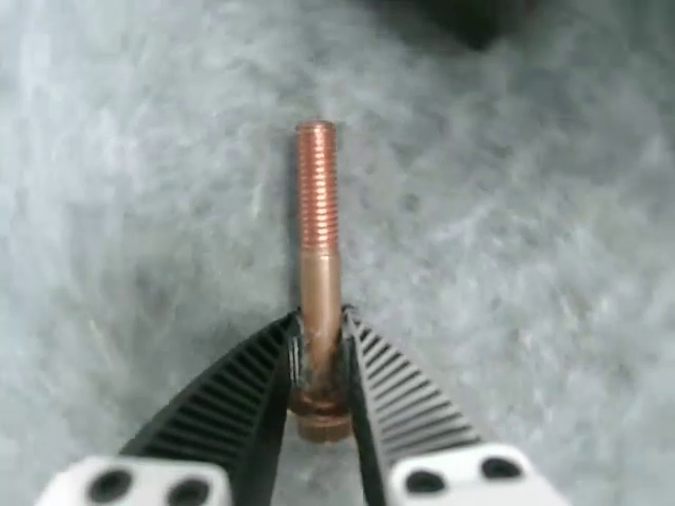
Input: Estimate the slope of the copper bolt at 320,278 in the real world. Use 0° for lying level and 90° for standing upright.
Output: 11 deg
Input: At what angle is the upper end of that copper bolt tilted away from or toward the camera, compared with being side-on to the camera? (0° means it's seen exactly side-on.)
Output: toward by 7 deg
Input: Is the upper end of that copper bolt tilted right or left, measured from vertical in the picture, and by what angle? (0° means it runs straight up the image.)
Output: left by 1 deg
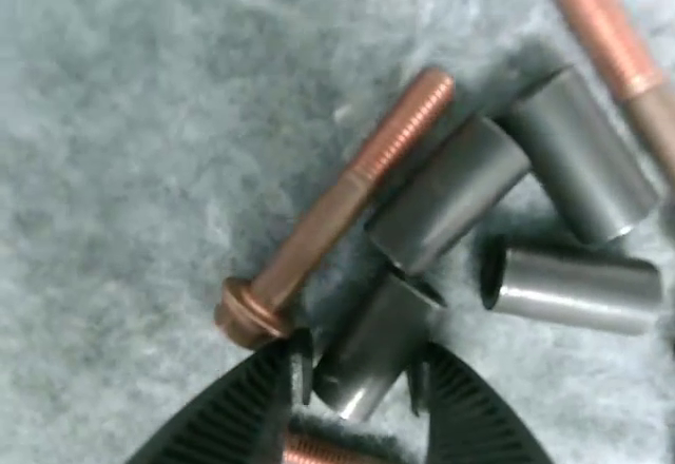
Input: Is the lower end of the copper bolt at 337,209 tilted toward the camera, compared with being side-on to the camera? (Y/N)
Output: N
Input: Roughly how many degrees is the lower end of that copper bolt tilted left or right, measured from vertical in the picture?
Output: left by 39 deg
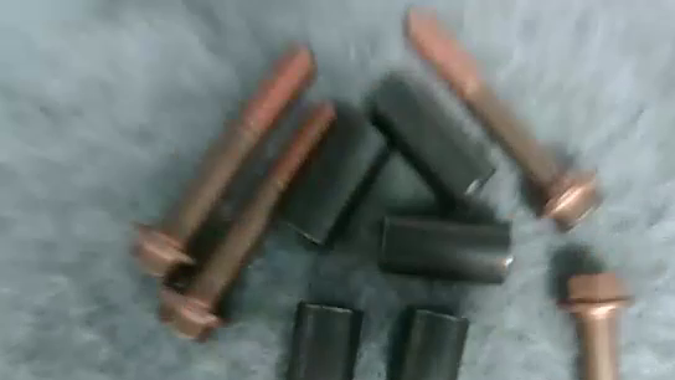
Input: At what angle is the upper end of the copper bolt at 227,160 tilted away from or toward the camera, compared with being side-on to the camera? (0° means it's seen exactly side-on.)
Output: away by 4 deg
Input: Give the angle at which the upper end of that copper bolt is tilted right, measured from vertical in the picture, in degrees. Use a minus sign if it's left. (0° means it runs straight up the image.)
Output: 36
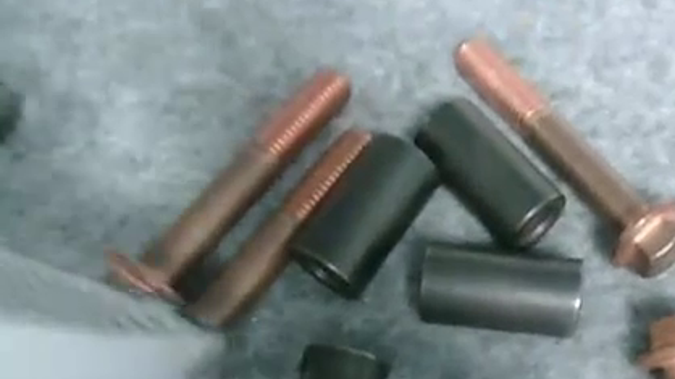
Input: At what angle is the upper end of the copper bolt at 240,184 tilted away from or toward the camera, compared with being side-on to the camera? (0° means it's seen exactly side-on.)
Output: away by 13 deg
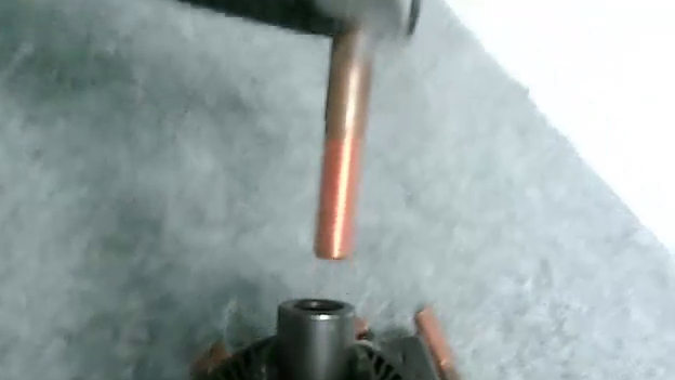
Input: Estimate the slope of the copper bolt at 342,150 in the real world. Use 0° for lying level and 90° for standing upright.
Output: 38 deg
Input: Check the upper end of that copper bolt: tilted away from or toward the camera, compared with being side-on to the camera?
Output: away
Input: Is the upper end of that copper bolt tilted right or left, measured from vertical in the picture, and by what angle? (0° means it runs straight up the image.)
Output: right by 6 deg
